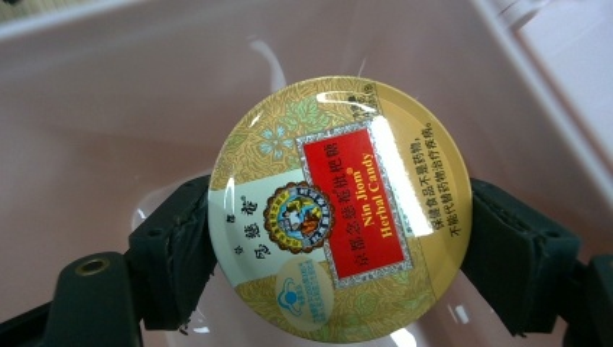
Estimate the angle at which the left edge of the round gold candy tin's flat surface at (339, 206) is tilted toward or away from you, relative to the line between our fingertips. toward me by 2 deg
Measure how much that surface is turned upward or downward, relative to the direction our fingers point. upward by 21 deg
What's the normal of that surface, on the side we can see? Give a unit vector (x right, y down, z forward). [0.04, -0.07, -1.00]
